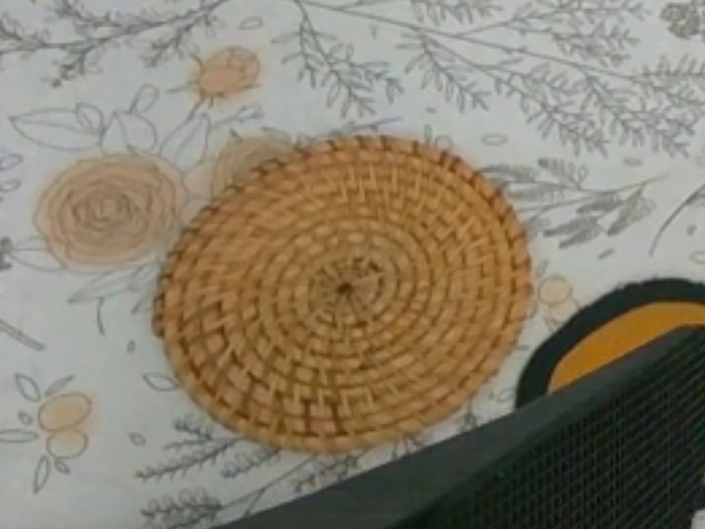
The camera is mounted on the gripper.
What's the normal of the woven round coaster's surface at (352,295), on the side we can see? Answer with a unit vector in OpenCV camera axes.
[-0.24, -0.33, -0.91]
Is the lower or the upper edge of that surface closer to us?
the lower edge
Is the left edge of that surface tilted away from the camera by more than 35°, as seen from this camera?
no
